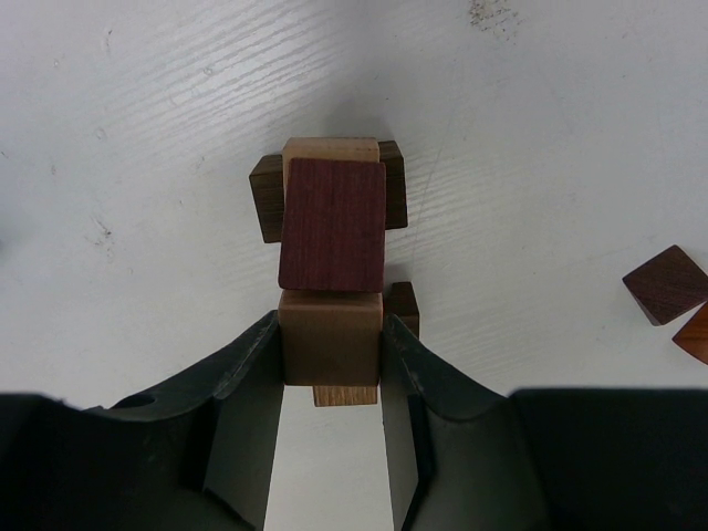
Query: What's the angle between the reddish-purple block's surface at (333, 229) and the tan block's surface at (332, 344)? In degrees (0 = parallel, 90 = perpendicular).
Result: 43 degrees.
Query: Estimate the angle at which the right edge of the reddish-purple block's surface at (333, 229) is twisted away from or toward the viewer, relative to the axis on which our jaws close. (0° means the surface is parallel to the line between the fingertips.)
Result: 1 degree away.
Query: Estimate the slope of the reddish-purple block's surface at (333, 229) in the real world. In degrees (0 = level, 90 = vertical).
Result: 44 degrees.
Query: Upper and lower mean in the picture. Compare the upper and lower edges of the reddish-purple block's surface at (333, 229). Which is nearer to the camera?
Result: Lower.
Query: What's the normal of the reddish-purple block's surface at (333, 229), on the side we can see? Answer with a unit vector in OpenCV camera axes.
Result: [0.03, -0.28, -0.96]
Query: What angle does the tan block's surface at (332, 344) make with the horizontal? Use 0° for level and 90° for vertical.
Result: 1 degree.
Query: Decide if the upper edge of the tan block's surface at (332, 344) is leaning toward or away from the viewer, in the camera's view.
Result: Toward.
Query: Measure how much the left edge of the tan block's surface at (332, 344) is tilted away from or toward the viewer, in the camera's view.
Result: 3 degrees away.
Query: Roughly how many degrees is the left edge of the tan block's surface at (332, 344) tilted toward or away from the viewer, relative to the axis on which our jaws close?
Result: 1 degree away.
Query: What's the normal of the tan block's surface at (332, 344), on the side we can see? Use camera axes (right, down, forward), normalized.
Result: [-0.01, 0.45, -0.90]
